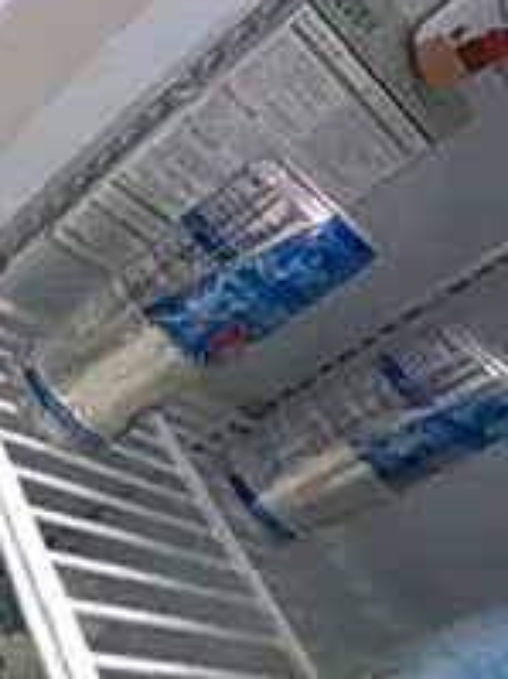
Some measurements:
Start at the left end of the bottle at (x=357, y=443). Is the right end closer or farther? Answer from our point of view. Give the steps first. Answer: Ends: right (x=501, y=355); left (x=232, y=521)
Axis, left to right (right, down, forward): x=0.74, y=-0.65, z=-0.18
Result: closer
